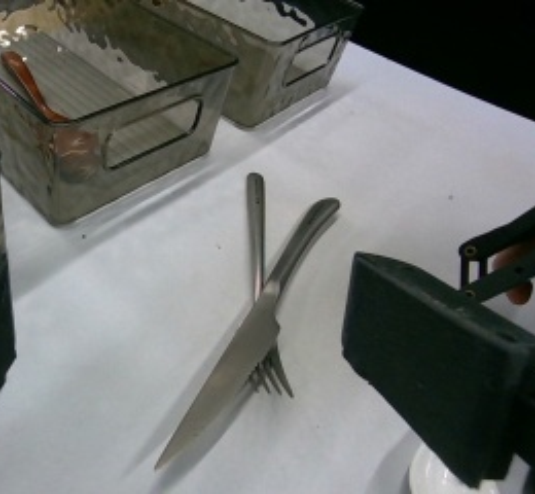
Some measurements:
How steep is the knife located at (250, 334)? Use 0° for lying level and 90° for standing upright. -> 4°.
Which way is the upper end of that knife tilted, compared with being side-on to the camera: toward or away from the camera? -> Away.
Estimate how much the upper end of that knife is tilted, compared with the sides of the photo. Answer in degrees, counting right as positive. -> 30
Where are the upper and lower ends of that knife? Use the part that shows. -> (328, 195) and (168, 476)
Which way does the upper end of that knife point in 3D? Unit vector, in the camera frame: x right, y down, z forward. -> [0.34, -0.53, 0.78]
